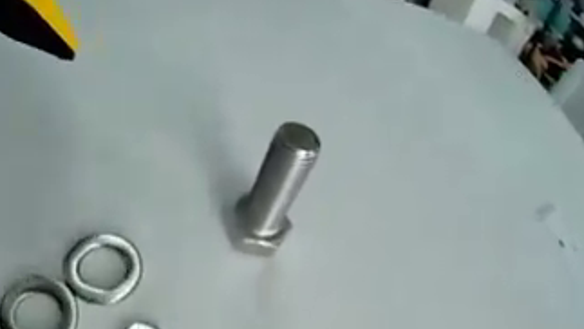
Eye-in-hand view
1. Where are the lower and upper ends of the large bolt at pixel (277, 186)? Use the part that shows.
(249, 248) and (304, 124)
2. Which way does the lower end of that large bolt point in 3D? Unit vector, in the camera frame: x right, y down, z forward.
(-0.33, 0.70, 0.63)
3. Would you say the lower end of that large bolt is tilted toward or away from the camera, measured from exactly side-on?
Away
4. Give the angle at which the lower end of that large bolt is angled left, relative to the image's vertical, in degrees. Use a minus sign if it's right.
24
